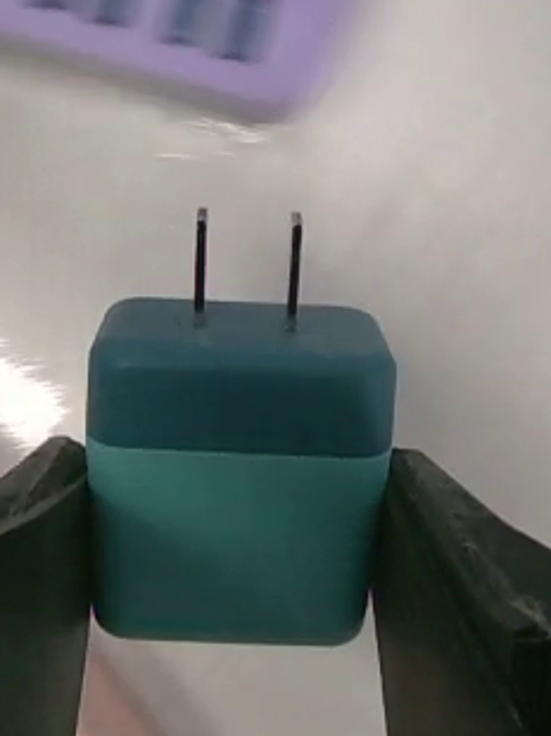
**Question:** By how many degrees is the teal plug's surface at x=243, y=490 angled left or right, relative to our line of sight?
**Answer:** Right by 1 degree

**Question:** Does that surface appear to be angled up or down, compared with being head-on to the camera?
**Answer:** Down

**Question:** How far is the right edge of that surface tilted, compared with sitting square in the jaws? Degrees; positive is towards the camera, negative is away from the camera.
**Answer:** -1

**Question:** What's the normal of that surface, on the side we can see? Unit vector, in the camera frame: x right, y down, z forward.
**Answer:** [0.05, 0.30, -0.95]

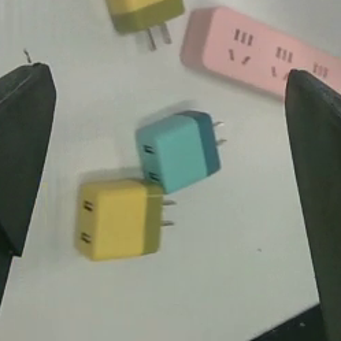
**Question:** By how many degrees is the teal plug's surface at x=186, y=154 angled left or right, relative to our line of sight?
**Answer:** Right by 34 degrees

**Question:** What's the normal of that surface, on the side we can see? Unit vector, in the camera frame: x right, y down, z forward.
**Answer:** [0.53, 0.16, -0.83]

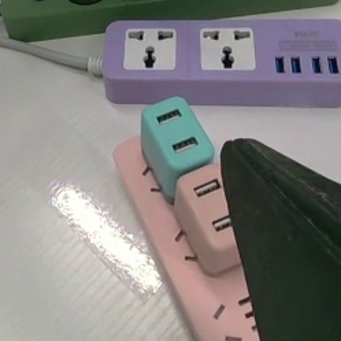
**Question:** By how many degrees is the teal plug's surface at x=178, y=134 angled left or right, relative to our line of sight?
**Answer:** Right by 1 degree

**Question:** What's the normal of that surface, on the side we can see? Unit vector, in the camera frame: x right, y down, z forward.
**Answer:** [0.01, -0.44, -0.90]

